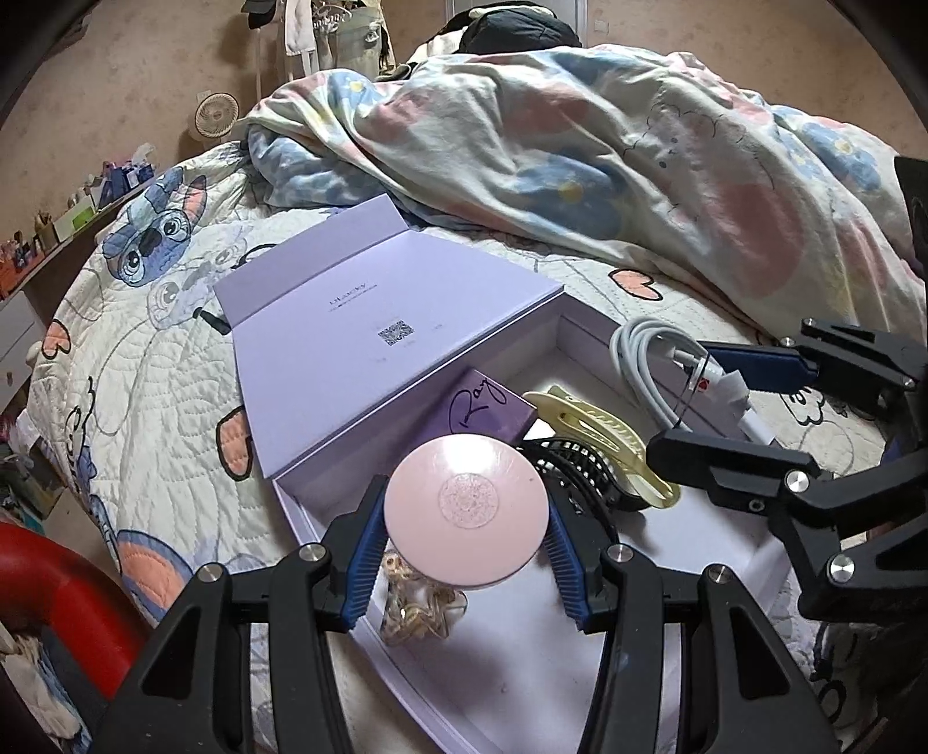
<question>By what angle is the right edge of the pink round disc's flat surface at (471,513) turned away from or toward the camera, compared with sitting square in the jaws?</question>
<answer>away by 1 deg</answer>
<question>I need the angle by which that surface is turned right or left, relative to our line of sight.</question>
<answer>right by 3 deg</answer>
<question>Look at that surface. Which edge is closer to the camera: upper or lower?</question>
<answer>lower</answer>
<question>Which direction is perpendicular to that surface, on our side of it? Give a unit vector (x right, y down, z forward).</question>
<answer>(0.03, -0.63, -0.77)</answer>
